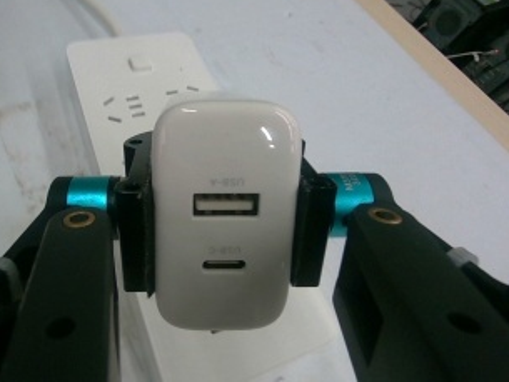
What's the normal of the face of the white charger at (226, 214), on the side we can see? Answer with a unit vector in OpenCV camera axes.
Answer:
(0.17, 0.24, -0.96)
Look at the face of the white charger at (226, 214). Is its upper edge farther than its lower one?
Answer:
Nope
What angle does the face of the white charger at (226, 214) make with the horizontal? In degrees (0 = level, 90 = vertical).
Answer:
44 degrees
